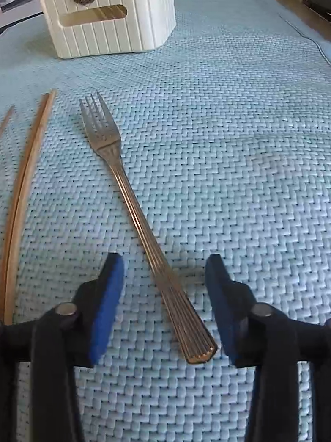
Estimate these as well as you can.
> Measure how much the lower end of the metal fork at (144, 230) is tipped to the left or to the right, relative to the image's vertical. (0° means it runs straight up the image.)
to the right by 24 degrees
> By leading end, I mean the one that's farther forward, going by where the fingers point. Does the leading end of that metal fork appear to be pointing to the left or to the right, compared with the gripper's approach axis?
to the left
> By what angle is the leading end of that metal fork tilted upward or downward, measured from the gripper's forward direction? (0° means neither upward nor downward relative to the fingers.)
upward by 36 degrees
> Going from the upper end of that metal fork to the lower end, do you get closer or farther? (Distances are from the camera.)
closer
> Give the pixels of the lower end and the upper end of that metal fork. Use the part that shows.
(206, 362) and (88, 95)
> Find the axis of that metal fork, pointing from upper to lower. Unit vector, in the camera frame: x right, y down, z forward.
[0.39, 0.77, -0.49]
